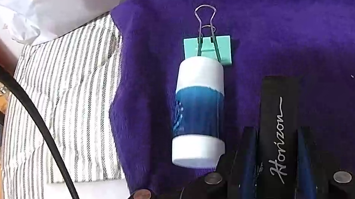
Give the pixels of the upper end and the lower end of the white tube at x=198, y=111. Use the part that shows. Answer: x=201, y=54 and x=197, y=169
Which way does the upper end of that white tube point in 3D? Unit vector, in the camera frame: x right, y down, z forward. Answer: x=0.10, y=-0.89, z=0.44
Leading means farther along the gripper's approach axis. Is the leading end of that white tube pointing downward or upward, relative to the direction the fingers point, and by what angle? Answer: 43° upward
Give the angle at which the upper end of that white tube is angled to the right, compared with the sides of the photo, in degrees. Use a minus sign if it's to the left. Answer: 2
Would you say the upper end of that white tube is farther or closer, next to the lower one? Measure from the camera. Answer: Farther
